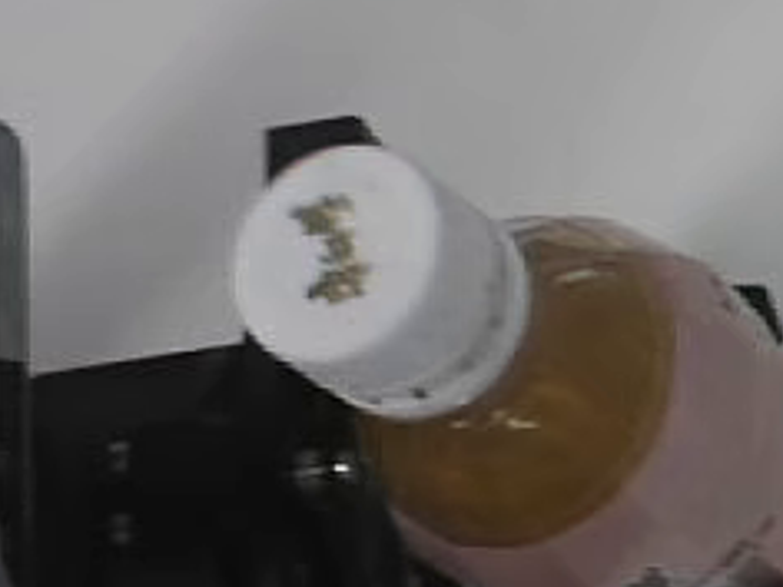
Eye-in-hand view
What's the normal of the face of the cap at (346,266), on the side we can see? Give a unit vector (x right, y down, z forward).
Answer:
x=-0.47, y=-0.25, z=-0.85
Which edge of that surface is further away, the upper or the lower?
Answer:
upper
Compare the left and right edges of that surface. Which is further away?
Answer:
left
